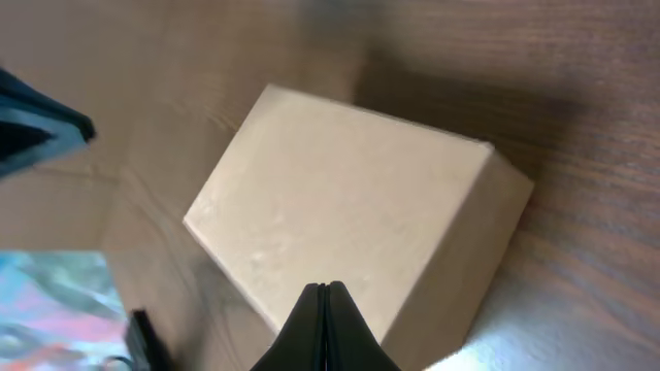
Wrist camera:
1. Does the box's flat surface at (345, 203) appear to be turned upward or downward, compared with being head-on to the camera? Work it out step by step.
Normal (right, down, forward): (-0.62, -0.24, -0.75)
Result: up
